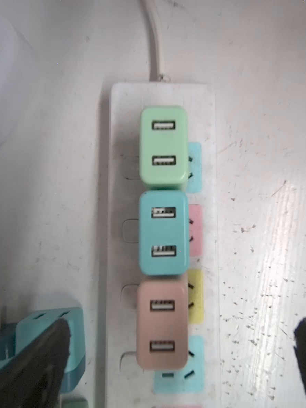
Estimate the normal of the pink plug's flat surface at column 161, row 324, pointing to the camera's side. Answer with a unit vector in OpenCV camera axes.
x=-0.11, y=-0.04, z=-0.99

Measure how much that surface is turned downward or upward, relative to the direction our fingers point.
up by 31 deg

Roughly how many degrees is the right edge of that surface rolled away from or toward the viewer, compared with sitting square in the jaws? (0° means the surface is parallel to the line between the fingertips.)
0 deg

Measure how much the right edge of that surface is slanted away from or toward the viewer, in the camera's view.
toward by 4 deg

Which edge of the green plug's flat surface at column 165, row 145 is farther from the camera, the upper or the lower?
upper

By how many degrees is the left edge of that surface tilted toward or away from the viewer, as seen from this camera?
away by 2 deg

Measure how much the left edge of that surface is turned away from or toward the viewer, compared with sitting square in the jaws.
toward by 1 deg

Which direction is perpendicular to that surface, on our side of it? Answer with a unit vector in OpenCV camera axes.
x=-0.09, y=-0.09, z=-0.99

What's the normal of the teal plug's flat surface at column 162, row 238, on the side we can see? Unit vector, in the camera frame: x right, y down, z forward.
x=-0.06, y=-0.08, z=-1.00

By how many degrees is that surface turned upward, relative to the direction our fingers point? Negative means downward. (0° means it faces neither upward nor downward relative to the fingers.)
33

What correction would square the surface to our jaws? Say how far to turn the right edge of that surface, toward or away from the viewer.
turn it toward the viewer by 3 deg

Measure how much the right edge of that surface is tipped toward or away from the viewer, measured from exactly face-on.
toward by 1 deg

